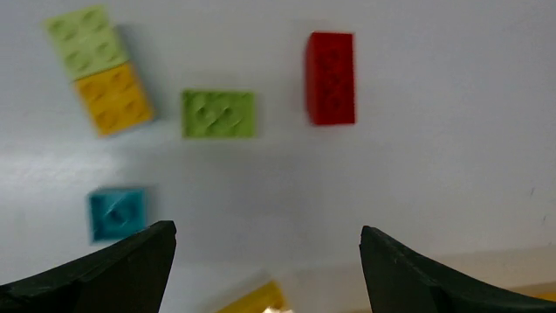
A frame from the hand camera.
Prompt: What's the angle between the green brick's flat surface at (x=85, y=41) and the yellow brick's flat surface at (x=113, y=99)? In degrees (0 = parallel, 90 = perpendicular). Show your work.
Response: Normal (right, down, forward): [0.32, 0.04, -0.95]
Other normal: [0.30, 0.04, -0.95]
Result: 1 degree

